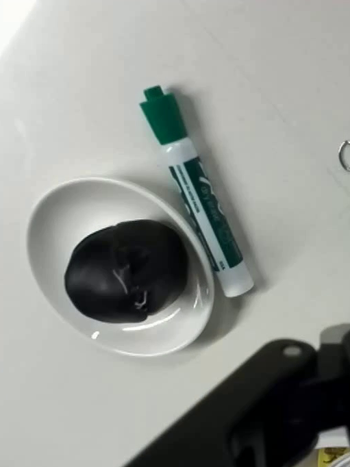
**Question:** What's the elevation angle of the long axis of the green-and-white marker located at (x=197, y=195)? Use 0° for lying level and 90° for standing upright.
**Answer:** 2°

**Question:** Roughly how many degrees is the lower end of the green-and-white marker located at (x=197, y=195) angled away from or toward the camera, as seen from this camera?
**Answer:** away by 8°

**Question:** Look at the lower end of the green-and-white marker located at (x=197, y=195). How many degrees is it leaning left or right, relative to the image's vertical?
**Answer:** right by 24°

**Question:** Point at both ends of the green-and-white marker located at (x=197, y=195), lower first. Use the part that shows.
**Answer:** (x=241, y=294) and (x=150, y=87)

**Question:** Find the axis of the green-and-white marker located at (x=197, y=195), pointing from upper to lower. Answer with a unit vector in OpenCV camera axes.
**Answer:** x=0.39, y=0.90, z=0.18

